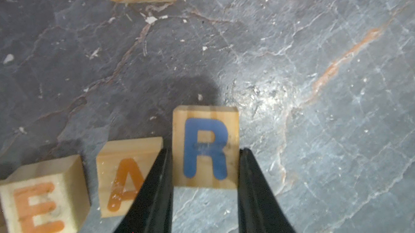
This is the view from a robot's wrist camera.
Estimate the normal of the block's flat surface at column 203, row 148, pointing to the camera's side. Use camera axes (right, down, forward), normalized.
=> [0.01, 0.20, -0.98]
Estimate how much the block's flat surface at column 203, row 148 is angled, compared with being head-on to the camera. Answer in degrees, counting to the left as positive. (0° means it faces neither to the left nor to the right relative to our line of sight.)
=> 1
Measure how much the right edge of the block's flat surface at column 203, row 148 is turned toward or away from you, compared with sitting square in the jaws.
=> 1° toward.
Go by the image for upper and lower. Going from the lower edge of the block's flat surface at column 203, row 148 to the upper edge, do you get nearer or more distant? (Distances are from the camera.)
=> Nearer.
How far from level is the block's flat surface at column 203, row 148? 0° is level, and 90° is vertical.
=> 13°.
